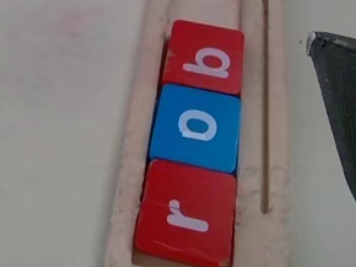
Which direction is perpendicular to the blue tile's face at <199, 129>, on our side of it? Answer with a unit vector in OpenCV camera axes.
(0.10, -0.43, -0.90)
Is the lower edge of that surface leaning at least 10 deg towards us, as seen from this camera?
Yep
